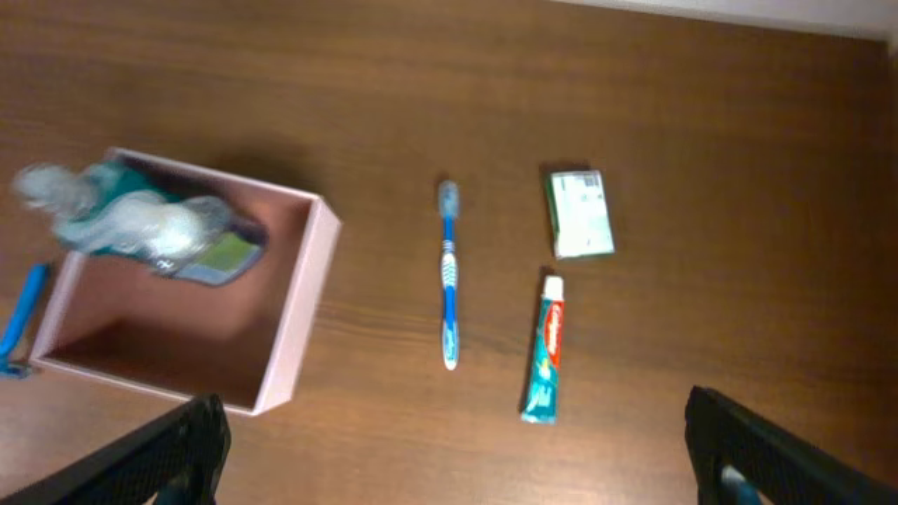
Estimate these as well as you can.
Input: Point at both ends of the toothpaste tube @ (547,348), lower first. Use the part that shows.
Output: (539,423) and (555,276)
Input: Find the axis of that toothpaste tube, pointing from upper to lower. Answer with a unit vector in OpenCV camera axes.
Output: [-0.13, 0.99, -0.10]
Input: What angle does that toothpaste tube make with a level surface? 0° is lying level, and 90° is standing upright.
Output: 5°
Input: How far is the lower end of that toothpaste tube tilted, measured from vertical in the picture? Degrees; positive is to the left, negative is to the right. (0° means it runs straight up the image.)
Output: 6
